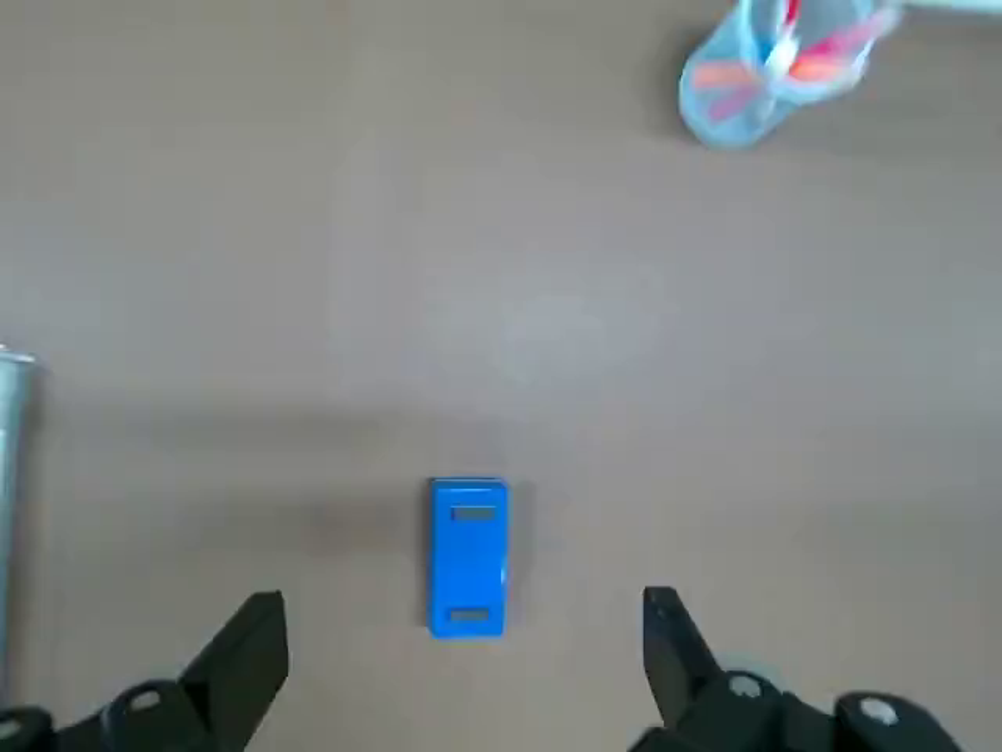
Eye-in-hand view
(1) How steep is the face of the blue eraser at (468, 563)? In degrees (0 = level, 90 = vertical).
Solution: 2°
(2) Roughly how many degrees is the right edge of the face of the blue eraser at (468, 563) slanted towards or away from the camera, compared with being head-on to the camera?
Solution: 3° away
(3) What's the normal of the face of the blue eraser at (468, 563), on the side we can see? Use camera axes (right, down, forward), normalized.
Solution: [0.11, 0.05, -0.99]
